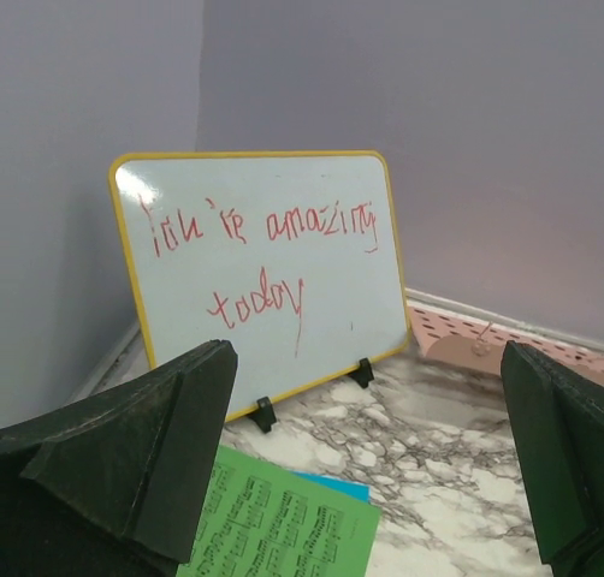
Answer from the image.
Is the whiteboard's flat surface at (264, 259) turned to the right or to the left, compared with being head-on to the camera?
Right
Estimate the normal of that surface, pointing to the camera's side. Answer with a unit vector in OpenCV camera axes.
x=0.54, y=0.00, z=-0.84
